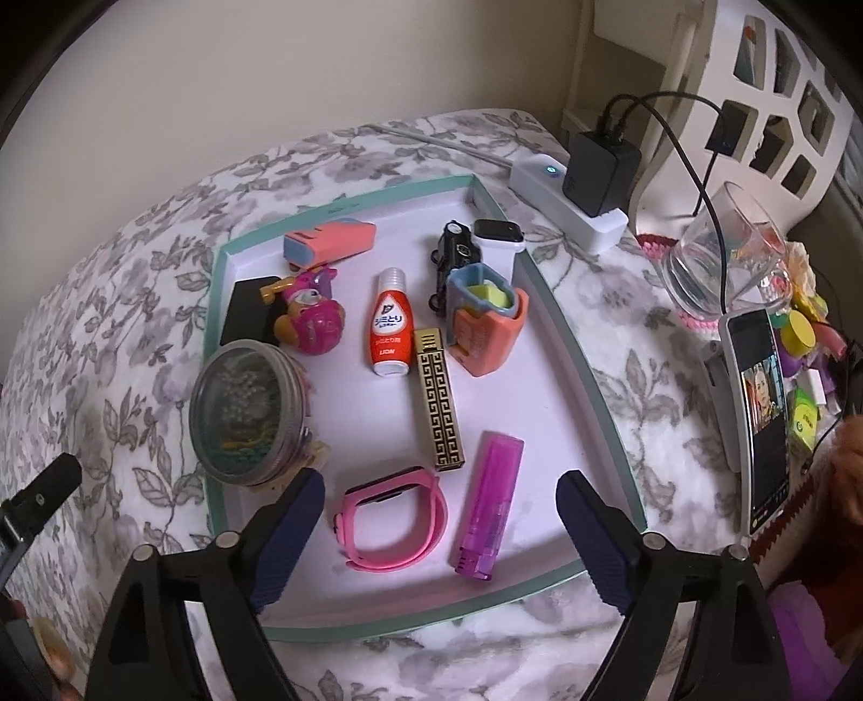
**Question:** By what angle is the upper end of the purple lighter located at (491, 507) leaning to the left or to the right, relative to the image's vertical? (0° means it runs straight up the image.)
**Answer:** 15 deg to the right

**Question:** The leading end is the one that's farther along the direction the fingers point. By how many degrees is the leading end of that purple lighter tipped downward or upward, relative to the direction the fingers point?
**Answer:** 53 deg upward

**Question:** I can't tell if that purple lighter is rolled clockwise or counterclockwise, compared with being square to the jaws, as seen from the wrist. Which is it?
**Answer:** Clockwise

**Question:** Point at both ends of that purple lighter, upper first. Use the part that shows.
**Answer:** (509, 436) and (470, 577)

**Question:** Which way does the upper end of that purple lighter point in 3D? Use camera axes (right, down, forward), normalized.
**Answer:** [0.29, -0.85, 0.44]

